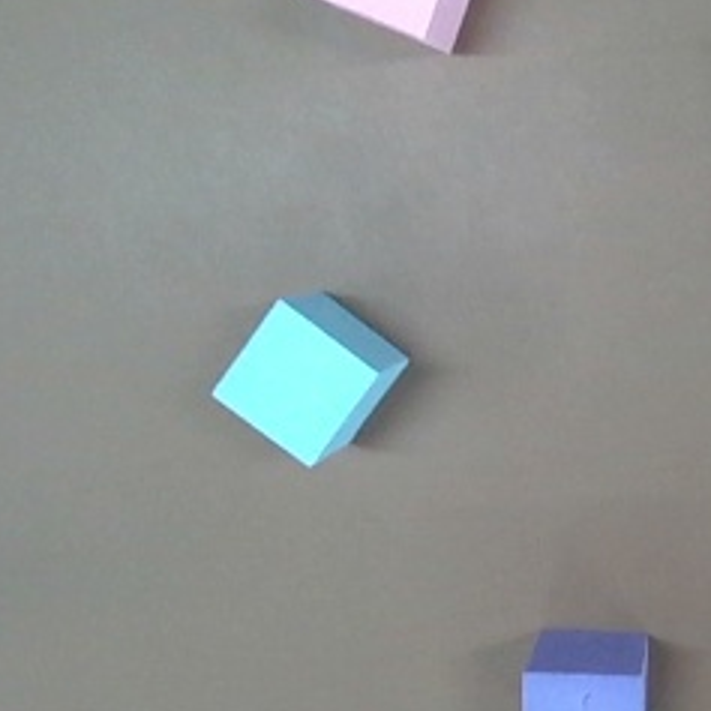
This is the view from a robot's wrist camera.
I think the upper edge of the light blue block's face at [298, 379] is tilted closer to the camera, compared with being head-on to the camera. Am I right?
Yes.
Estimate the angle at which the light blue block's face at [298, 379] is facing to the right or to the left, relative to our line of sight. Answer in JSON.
{"direction": "left", "degrees": 20}
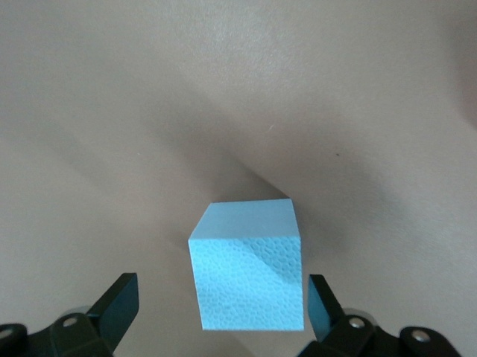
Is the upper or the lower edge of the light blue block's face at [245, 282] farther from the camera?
Lower.
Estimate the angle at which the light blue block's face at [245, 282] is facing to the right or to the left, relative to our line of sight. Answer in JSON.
{"direction": "left", "degrees": 6}
